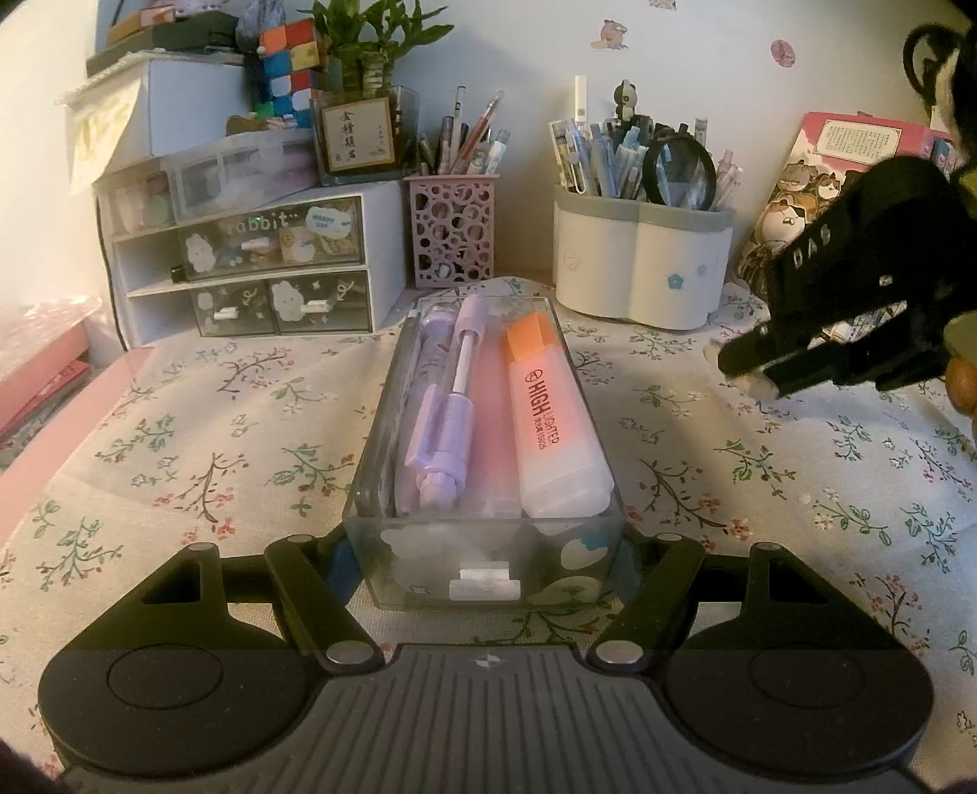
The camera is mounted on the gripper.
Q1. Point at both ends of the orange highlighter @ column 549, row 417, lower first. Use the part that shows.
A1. column 573, row 520 and column 523, row 315

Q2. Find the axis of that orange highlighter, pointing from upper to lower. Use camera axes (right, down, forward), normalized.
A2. [0.03, 0.54, -0.84]

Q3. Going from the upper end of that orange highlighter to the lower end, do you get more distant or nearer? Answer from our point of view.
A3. nearer

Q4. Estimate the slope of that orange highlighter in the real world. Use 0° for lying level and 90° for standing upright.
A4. 0°

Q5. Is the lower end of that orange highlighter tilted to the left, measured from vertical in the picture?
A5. no

